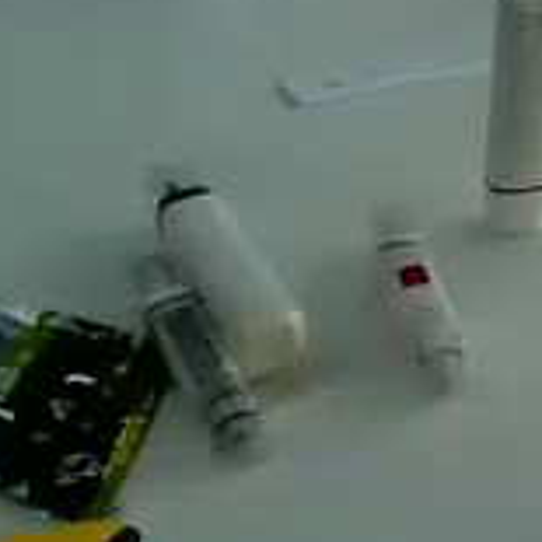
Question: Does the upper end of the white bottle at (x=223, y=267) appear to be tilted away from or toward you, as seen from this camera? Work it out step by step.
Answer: Ends: upper (x=162, y=167); lower (x=289, y=364)
Axis, lower to upper (right, down, forward): x=-0.43, y=-0.56, z=0.71
Result: away from me

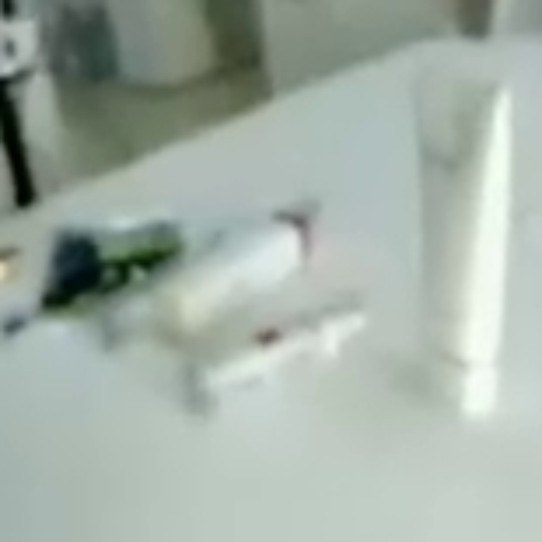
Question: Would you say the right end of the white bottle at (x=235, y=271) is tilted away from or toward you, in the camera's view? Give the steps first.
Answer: Ends: right (x=318, y=223); left (x=152, y=318)
Axis, left to right (right, down, forward): x=0.68, y=-0.40, z=0.62
Result: away from me

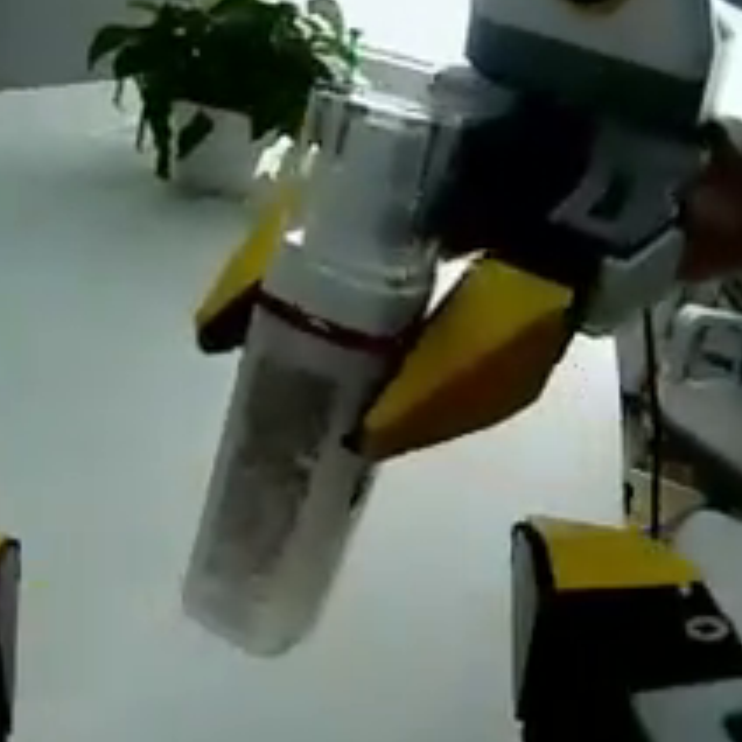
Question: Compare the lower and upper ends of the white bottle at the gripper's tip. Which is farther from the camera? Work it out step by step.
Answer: Ends: lower (x=238, y=647); upper (x=389, y=96)
Axis, upper to lower (right, down, forward): x=-0.26, y=0.90, z=0.34
Result: the lower end

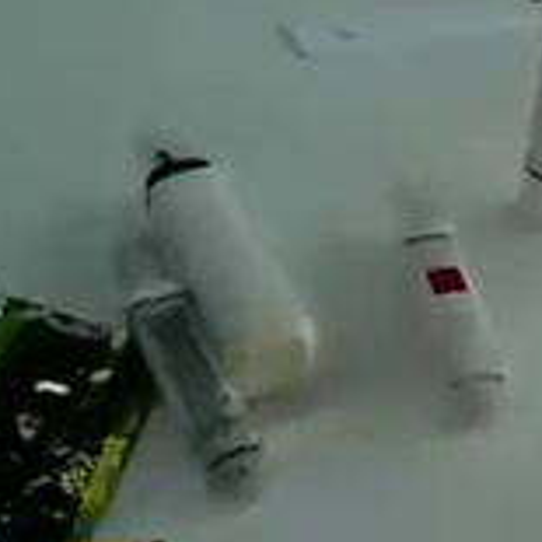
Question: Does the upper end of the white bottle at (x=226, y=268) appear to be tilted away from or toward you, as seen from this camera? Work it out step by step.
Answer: Ends: upper (x=162, y=150); lower (x=296, y=384)
Axis, lower to upper (right, down, forward): x=-0.42, y=-0.64, z=0.64
Result: away from me

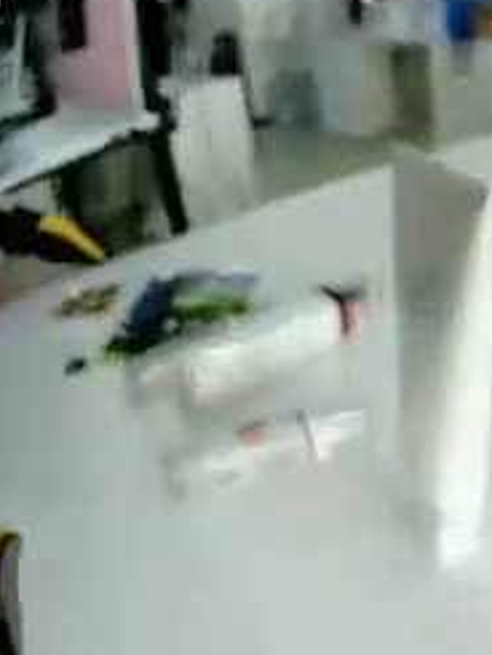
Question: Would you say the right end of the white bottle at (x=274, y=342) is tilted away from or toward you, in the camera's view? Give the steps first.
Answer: Ends: right (x=369, y=299); left (x=178, y=384)
Axis, left to right (right, down, forward): x=0.87, y=-0.37, z=0.33
Result: away from me

